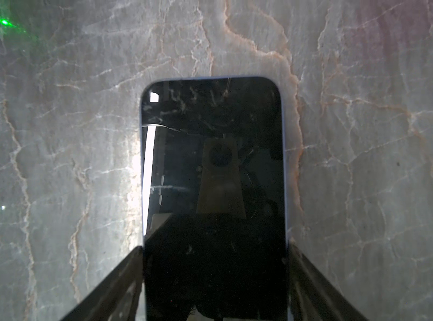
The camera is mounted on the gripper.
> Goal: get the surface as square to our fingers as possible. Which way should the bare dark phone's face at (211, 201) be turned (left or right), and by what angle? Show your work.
Normal (right, down, forward): [0.01, 0.02, -1.00]
Fingers: [-0.03, -0.48, 0.88]
Result: Turn it 1° right
